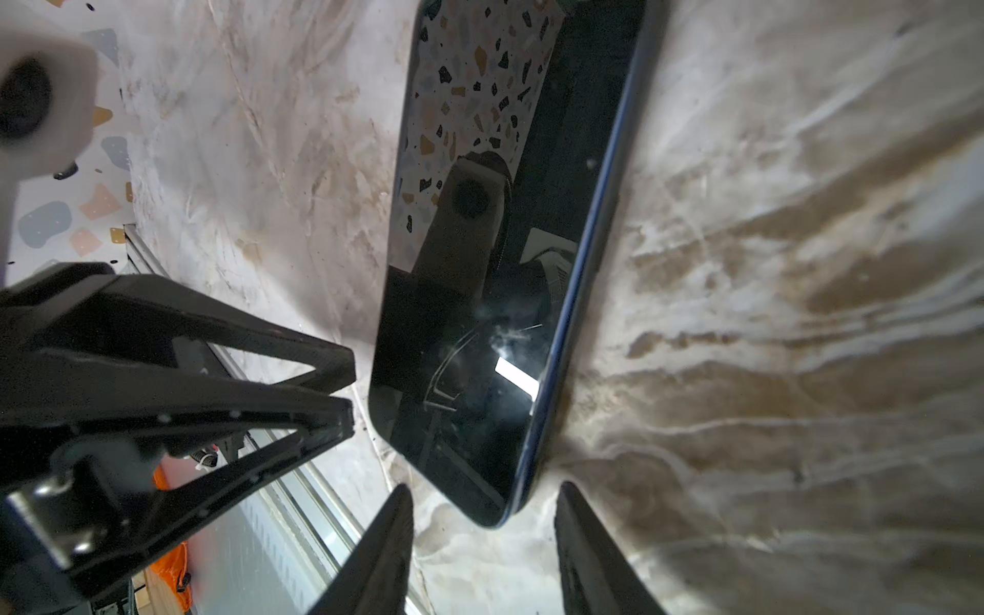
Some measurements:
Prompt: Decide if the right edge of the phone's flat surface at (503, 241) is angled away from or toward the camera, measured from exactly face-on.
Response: toward the camera

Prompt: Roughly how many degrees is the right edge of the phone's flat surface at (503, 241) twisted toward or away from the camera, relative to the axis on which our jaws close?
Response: toward the camera by 36 degrees

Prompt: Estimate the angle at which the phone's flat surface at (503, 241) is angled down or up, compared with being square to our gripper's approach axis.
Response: up by 20 degrees

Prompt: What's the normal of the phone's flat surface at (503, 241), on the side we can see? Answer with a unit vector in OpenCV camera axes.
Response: (-0.57, 0.11, -0.82)

